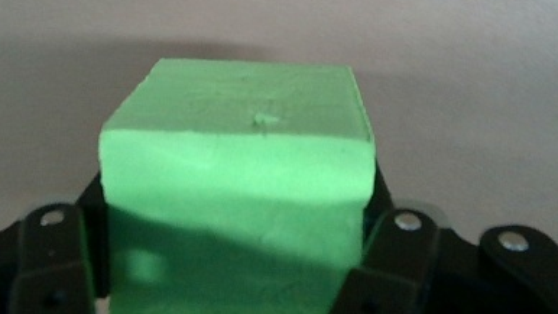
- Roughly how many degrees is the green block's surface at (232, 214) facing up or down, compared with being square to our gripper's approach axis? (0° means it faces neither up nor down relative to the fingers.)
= 4° down
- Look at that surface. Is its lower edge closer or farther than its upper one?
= farther
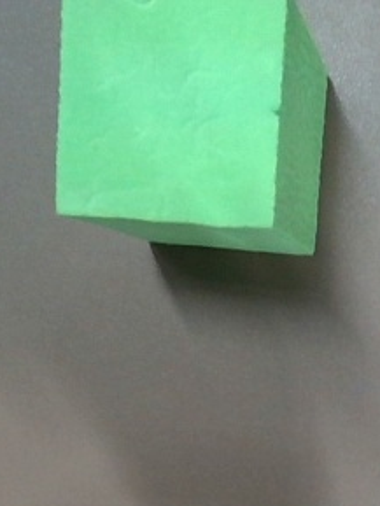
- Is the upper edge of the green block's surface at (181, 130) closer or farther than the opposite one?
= farther
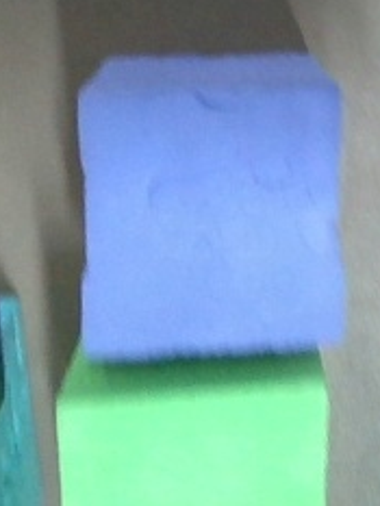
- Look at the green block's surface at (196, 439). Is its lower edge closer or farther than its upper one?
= farther
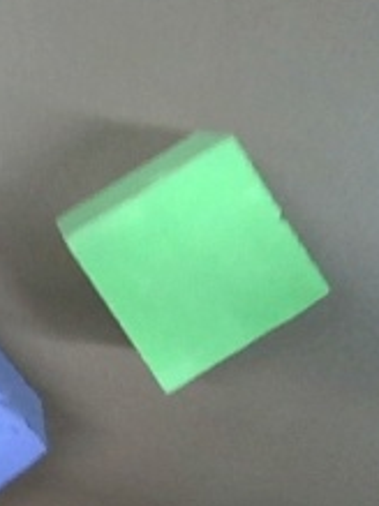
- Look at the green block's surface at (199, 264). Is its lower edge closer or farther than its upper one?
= farther
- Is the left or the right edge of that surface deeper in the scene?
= right
